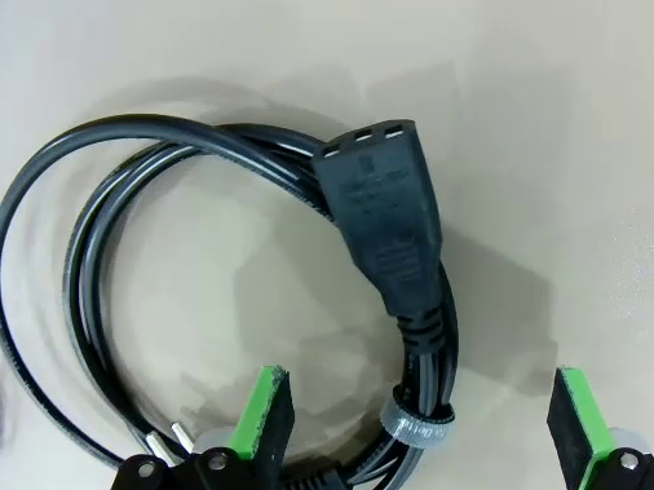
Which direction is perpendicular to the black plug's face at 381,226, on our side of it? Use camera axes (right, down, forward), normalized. [-0.13, 0.52, -0.84]
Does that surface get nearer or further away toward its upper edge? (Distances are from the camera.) Nearer.
